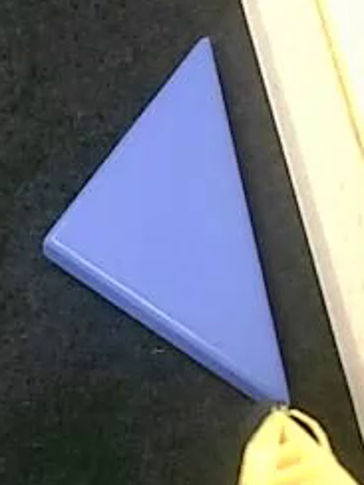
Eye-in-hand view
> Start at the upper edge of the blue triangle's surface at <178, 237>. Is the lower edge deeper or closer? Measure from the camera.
closer
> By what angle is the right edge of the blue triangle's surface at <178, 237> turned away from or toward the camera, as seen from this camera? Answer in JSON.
{"direction": "away", "degrees": 6}
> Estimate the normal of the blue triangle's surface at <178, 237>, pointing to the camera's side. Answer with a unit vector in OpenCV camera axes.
[0.11, -0.35, -0.93]
